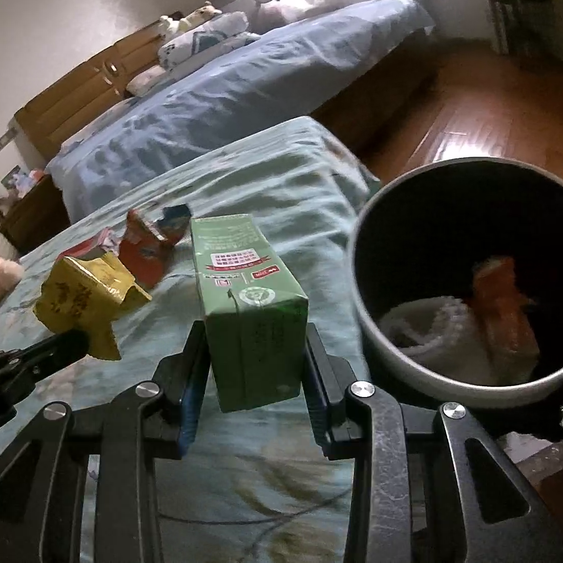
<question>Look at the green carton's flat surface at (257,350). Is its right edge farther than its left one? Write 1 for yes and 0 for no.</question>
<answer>1</answer>
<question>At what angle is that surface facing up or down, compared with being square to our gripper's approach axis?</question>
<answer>Down by 6°</answer>
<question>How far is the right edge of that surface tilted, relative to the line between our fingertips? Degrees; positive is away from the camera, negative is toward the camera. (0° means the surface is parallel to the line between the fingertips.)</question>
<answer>7</answer>
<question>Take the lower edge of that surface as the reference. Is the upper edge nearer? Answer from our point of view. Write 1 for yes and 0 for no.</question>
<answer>1</answer>
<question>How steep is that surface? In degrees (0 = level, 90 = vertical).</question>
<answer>74°</answer>
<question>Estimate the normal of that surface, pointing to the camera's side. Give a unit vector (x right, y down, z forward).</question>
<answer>x=0.20, y=0.44, z=-0.87</answer>
